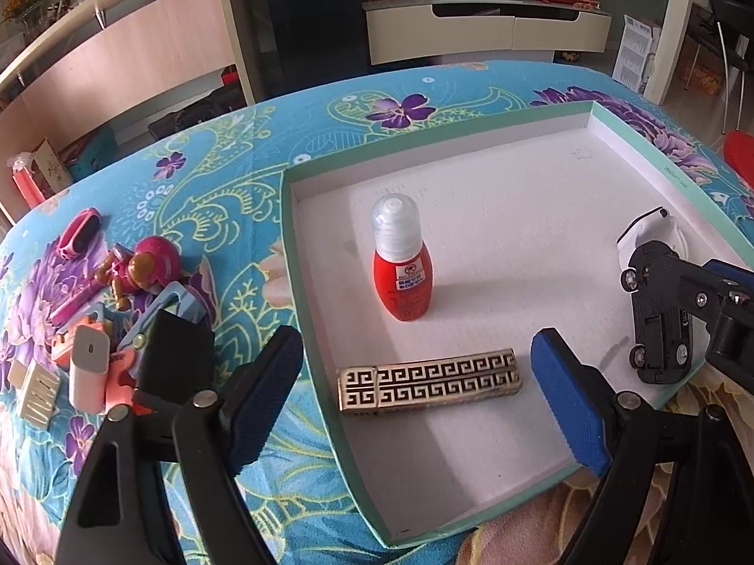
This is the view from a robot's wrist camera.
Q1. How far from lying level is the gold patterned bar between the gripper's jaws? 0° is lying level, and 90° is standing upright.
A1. 4°.

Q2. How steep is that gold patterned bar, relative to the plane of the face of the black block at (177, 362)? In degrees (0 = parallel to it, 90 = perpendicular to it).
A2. 47°.

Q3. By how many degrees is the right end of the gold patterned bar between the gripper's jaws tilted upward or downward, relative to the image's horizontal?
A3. Upward by 8°.

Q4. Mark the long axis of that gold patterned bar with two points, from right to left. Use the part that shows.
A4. (519, 368) and (337, 394)

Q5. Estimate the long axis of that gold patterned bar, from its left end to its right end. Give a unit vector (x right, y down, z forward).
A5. [1.00, -0.10, 0.00]

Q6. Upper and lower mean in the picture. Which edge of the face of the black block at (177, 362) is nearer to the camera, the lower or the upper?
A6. The lower edge.

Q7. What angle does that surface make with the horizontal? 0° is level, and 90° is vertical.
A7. 51°.

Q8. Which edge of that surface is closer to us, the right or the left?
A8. The left edge.

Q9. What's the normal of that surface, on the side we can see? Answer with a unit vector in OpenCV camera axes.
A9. [0.68, -0.49, -0.55]

